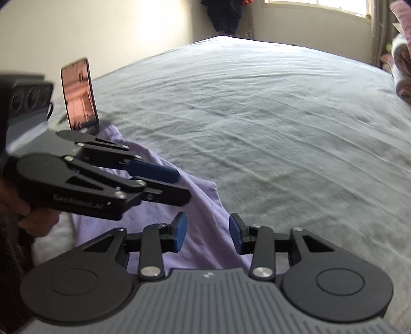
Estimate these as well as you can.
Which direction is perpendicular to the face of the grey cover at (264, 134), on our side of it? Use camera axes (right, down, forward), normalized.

x=-0.12, y=-0.73, z=-0.68

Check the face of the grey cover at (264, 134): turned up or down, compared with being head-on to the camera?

Up

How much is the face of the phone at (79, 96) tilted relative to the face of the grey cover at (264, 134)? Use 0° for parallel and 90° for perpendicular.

67°

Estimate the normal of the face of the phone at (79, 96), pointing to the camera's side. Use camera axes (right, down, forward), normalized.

x=0.20, y=0.30, z=-0.93

